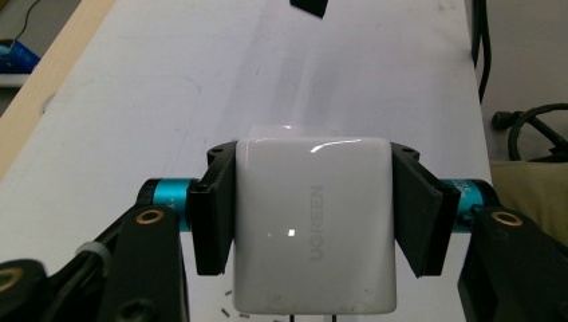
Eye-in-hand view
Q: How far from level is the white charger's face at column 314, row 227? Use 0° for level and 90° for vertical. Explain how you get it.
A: Normal (right, down, forward): (-0.04, -0.15, -0.99)
Up: (-0.13, -0.46, -0.88)
Result: 20°
